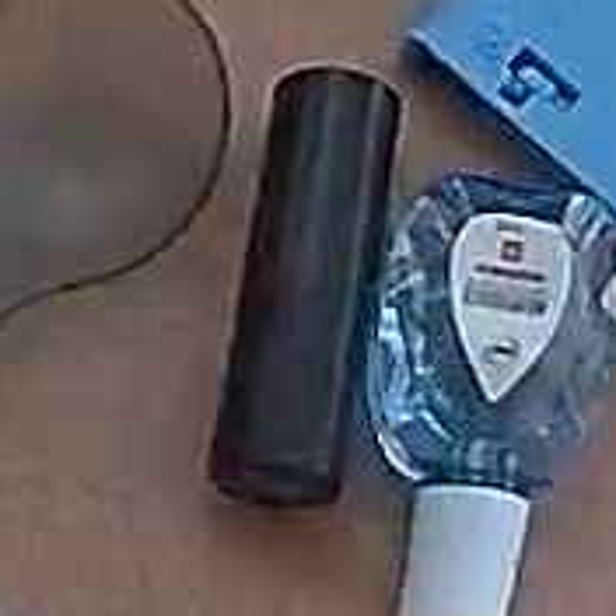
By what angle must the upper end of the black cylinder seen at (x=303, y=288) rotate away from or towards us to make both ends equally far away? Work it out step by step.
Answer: Ends: upper (x=340, y=65); lower (x=261, y=510)
Axis, lower to upper (right, down, forward): [0.15, -0.93, 0.34]
Result: turn it towards us by 21 degrees
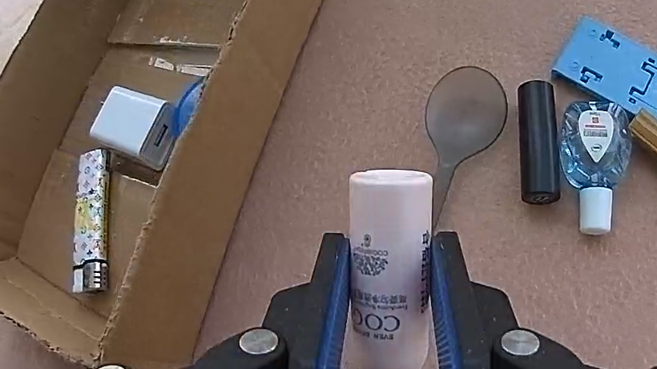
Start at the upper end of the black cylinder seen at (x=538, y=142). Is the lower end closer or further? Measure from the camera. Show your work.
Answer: Ends: lower (x=542, y=205); upper (x=532, y=79)
Axis, upper to lower (right, down, forward): [-0.09, 0.95, -0.30]
Result: closer
